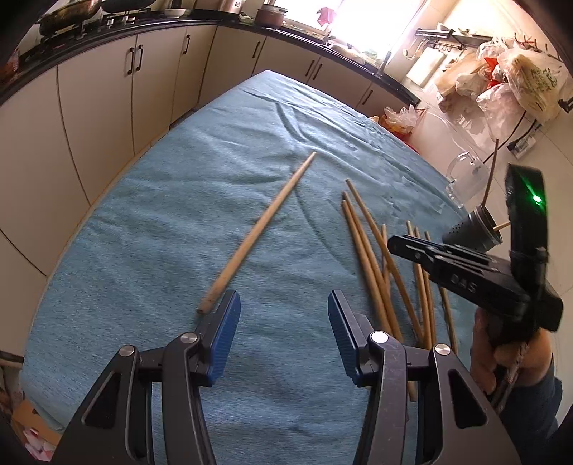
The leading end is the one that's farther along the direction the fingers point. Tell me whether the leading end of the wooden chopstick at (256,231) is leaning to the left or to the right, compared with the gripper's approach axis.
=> to the right
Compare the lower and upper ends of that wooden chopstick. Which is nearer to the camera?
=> the lower end
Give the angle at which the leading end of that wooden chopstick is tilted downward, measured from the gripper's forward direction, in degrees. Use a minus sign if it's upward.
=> -33
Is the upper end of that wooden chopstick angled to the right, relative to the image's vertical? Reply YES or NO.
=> YES
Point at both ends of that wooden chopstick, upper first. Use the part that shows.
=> (315,151) and (200,313)
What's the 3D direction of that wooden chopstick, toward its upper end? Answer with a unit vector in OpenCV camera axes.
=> [0.39, -0.66, 0.64]
